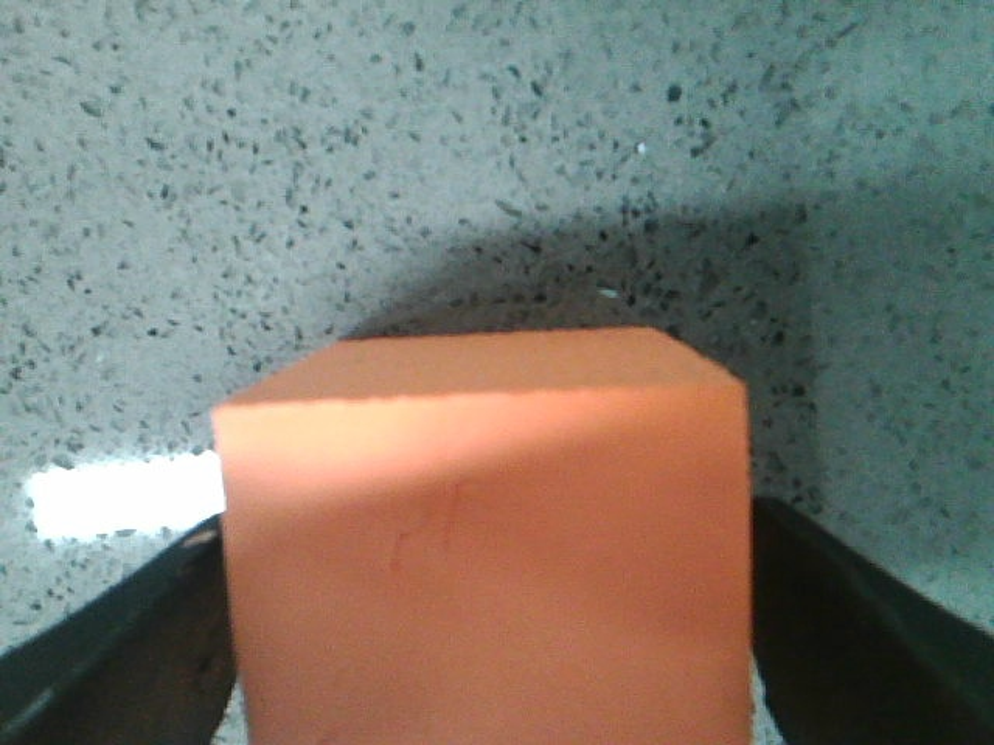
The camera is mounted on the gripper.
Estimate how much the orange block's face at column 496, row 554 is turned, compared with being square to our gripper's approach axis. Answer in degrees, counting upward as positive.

14

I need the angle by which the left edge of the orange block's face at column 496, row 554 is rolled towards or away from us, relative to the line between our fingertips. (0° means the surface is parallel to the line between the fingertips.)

0°

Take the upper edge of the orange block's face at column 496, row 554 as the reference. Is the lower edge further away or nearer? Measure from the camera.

further away

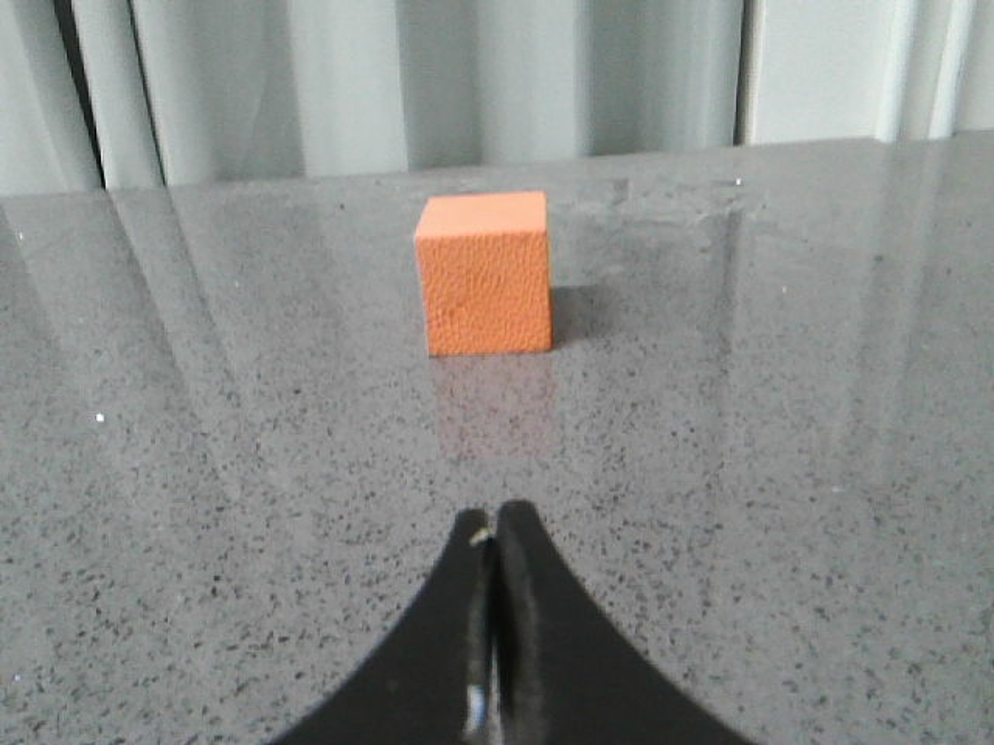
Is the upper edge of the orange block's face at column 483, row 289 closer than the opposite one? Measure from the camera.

yes

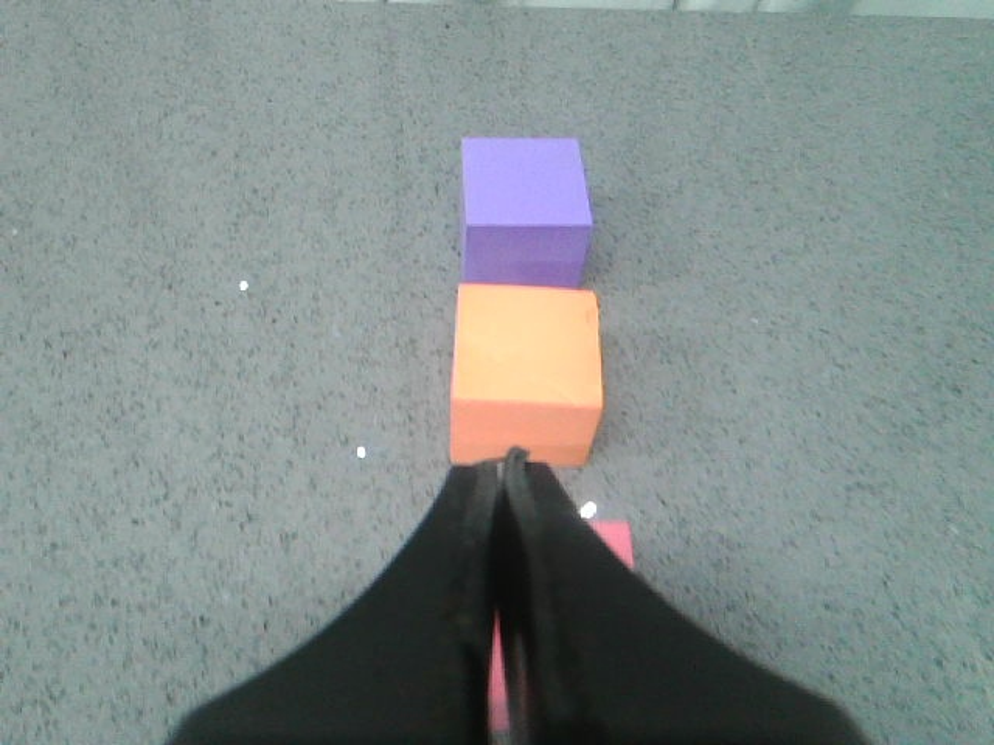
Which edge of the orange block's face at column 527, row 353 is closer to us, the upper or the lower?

lower

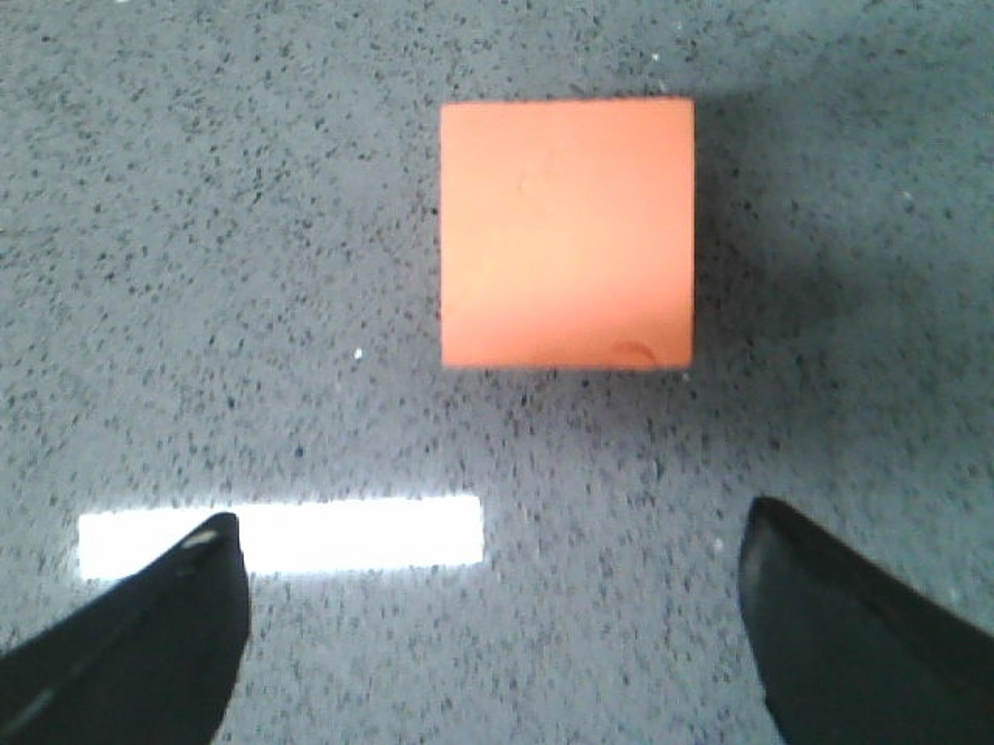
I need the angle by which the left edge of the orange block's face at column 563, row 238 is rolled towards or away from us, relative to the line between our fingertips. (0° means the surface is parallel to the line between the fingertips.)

away by 4°

